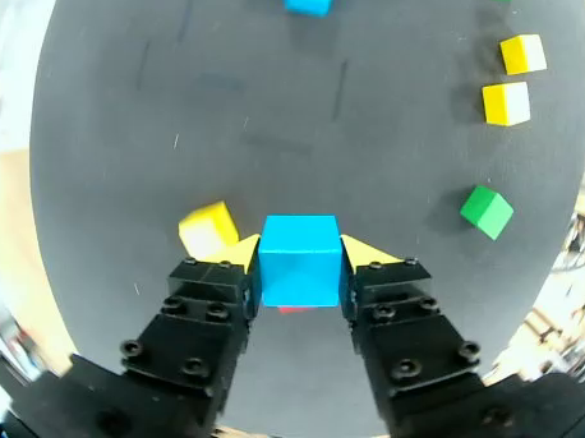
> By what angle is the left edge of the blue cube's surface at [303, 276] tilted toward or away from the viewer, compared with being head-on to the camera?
3 degrees away from the viewer.
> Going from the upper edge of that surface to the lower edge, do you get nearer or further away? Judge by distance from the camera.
Further away.
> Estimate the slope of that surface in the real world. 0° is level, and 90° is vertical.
2 degrees.
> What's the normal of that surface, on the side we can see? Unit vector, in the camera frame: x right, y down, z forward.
(-0.09, 0.36, -0.93)
